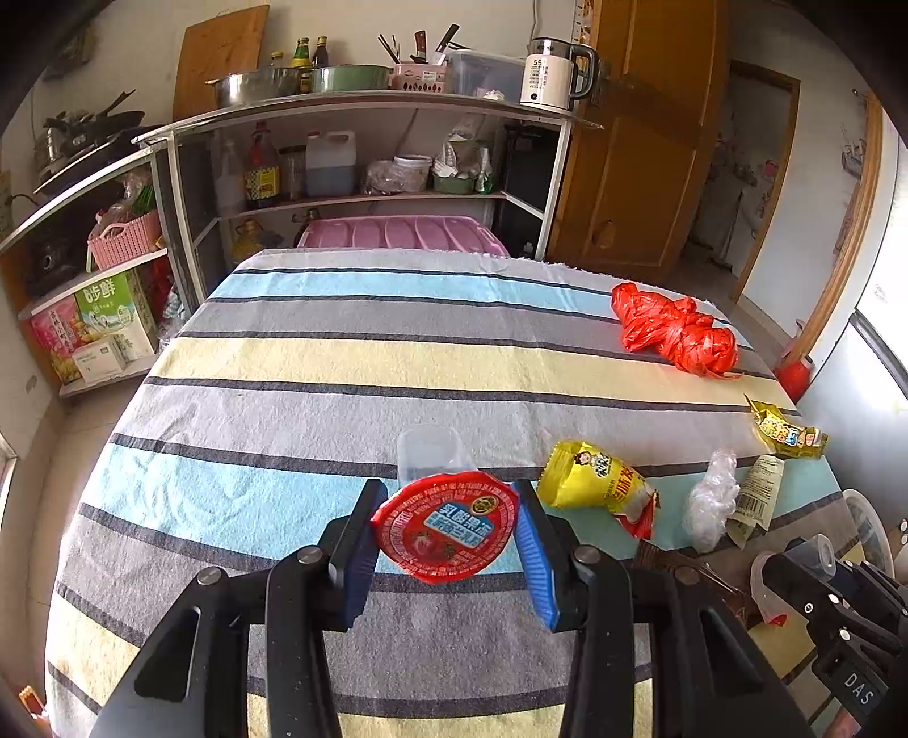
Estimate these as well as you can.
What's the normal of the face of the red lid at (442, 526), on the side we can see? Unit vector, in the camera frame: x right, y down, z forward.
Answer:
x=0.19, y=0.26, z=-0.95
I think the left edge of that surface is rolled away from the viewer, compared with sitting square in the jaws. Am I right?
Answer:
No.
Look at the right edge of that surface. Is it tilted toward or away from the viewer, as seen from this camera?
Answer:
Away from the viewer.
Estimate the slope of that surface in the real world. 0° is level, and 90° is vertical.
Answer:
64 degrees.
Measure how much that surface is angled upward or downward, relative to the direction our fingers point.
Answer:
Downward by 5 degrees.
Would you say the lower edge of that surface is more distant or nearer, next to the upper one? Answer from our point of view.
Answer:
More distant.
